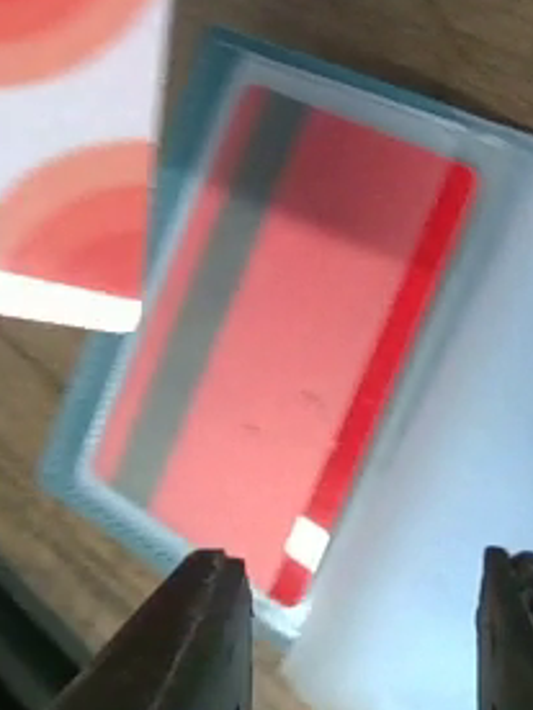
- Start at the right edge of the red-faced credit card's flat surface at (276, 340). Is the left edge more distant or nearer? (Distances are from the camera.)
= More distant
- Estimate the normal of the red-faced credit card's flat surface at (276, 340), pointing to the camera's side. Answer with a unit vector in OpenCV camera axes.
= (-0.55, -0.05, -0.83)
